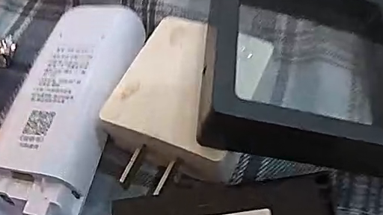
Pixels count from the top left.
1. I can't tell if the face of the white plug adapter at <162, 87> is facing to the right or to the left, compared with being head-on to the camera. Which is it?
To the left.
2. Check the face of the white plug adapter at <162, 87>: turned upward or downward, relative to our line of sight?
Upward.
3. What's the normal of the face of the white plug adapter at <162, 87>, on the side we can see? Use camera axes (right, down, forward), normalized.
(-0.21, -0.54, -0.81)
